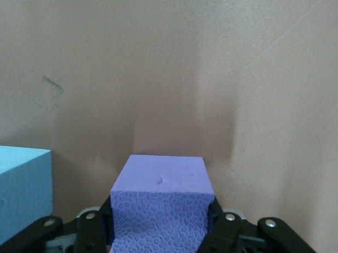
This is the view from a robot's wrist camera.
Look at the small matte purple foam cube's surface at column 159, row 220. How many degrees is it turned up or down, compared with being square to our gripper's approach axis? down by 7 degrees
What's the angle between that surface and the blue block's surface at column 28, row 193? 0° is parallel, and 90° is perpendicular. 85 degrees
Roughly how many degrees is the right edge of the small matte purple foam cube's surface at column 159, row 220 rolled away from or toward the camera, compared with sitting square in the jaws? away by 2 degrees
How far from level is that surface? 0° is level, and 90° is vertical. 4 degrees
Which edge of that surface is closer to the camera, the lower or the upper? upper
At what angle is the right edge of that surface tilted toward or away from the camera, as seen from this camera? toward by 3 degrees
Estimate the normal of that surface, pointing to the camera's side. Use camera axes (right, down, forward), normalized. (-0.01, 0.21, -0.98)
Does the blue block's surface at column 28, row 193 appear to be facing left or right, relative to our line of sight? right
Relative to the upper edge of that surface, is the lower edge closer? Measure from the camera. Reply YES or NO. NO
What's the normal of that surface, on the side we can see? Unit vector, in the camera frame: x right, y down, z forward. (0.99, 0.08, -0.08)
